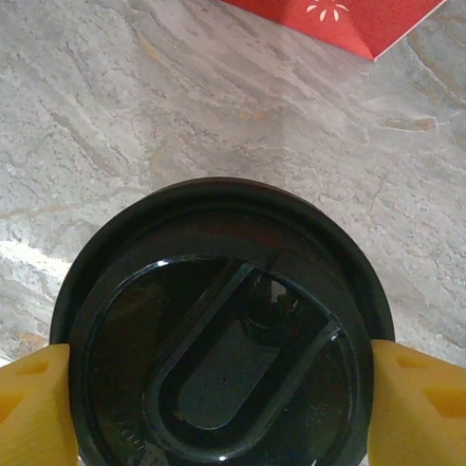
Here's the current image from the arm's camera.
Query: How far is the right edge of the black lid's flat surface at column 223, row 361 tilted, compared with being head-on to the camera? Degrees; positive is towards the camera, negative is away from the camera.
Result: 3
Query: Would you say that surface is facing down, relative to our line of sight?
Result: Yes
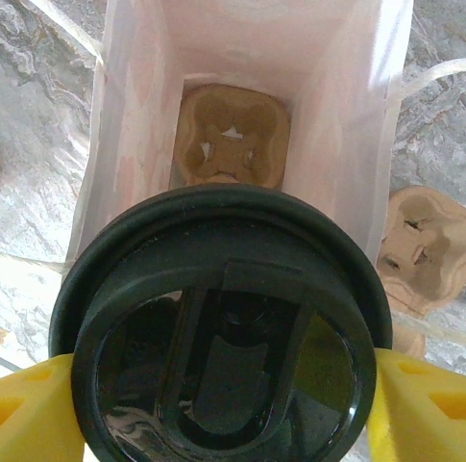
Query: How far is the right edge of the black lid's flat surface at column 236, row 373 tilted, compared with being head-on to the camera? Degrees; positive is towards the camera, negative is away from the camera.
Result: -5
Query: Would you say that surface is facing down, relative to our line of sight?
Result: Yes
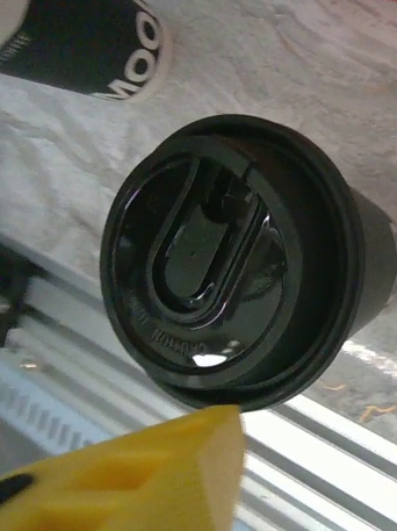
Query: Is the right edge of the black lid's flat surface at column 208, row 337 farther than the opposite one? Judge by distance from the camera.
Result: No
